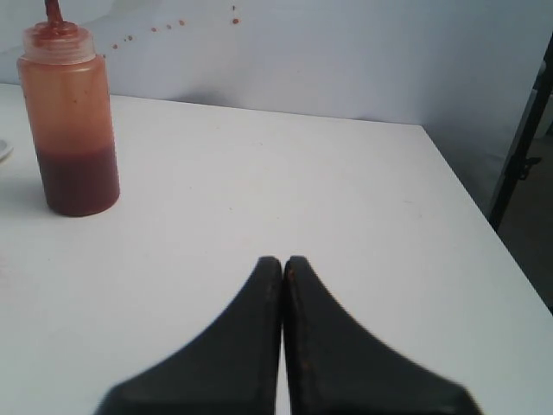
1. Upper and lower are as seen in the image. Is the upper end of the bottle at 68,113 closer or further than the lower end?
closer
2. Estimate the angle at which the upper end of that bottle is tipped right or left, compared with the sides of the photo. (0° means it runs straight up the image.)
8° left
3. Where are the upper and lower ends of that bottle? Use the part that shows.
53,0 and 82,216
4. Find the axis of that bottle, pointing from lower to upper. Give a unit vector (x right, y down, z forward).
x=0.10, y=-0.86, z=-0.50
